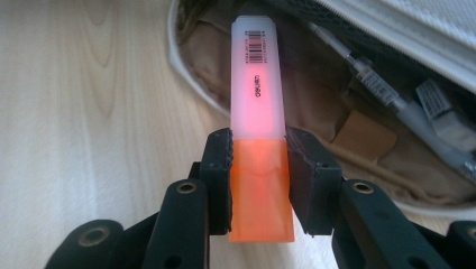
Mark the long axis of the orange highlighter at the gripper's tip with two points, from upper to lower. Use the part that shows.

[252, 15] and [263, 241]

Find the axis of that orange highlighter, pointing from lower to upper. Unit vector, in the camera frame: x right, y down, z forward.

x=0.00, y=-0.89, z=0.45

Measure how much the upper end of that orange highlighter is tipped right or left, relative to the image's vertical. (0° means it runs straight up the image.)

left by 3 degrees

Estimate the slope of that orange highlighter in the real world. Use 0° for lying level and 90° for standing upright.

4 degrees

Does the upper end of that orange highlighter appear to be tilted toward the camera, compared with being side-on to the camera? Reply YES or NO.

NO

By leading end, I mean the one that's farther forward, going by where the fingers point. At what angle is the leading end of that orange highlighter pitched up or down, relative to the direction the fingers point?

up by 45 degrees

